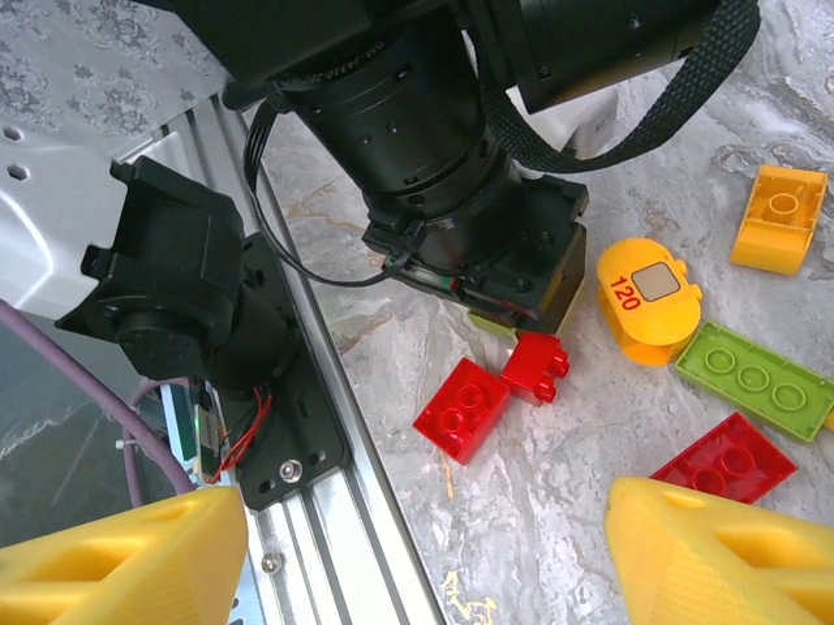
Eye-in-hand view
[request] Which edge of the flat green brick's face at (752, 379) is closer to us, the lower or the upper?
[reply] lower
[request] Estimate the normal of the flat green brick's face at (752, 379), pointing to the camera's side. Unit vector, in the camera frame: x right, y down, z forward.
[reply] [-0.33, -0.41, -0.85]
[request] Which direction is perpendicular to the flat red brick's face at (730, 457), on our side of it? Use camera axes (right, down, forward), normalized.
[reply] [-0.32, -0.37, -0.87]
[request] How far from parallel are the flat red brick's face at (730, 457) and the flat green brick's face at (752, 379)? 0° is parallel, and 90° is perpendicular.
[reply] 3 deg
